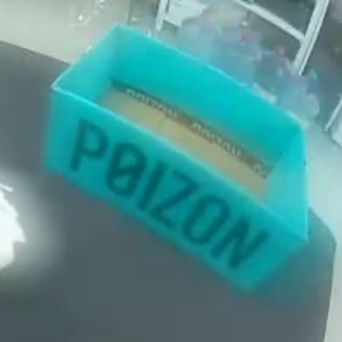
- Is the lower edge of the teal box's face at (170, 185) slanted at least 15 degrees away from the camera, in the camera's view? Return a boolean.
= True
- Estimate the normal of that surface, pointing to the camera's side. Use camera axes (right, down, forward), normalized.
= x=-0.29, y=0.58, z=-0.76
